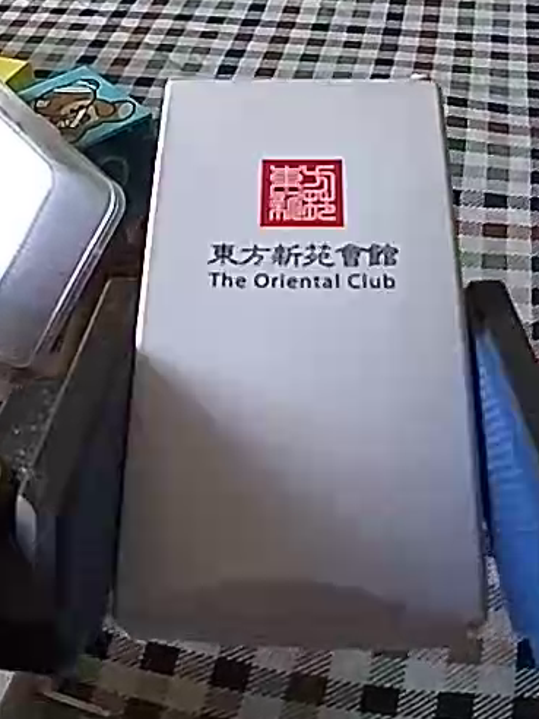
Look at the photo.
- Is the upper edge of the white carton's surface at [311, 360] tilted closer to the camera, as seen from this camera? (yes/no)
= No
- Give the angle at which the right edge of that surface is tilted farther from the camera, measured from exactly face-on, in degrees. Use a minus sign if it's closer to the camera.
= 0
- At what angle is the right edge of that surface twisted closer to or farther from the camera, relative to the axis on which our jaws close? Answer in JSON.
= {"direction": "closer", "degrees": 1}
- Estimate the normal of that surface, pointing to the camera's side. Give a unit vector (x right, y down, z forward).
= [-0.04, -0.35, -0.93]
